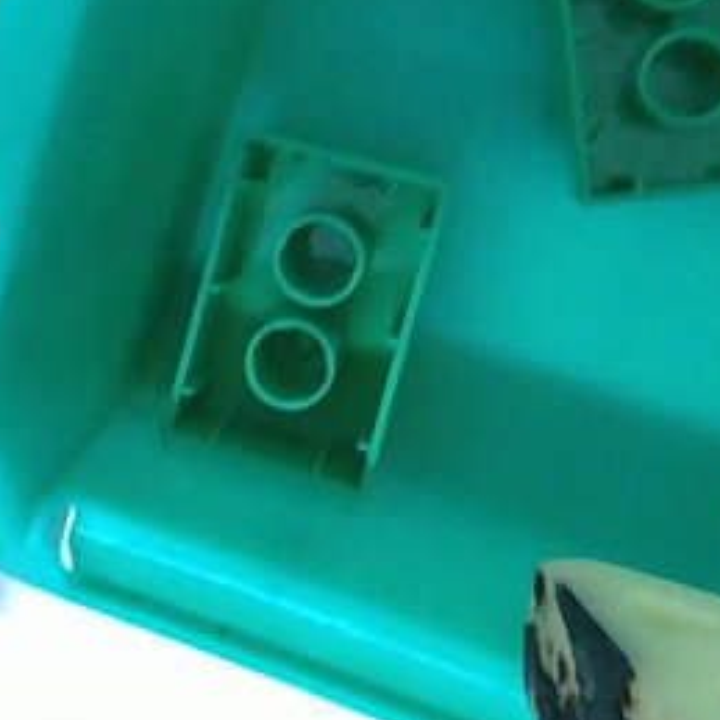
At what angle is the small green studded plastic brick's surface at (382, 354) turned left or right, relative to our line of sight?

left by 6°

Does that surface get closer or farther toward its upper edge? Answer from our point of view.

closer

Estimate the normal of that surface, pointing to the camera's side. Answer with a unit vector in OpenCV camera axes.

[-0.13, 0.24, -0.96]

